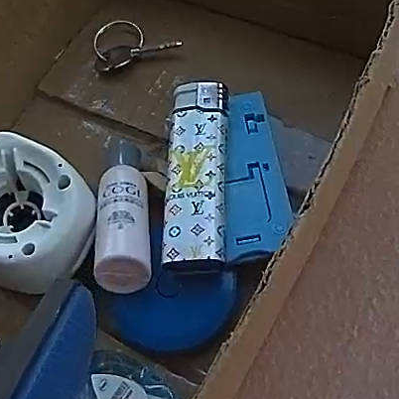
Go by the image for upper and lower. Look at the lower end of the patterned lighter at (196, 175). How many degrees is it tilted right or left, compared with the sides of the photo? 2° left
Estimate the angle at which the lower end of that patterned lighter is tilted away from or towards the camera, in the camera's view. 34° towards the camera
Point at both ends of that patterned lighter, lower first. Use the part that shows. (193, 270) and (199, 81)
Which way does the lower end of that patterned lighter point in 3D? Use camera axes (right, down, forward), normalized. [-0.02, 0.85, -0.52]
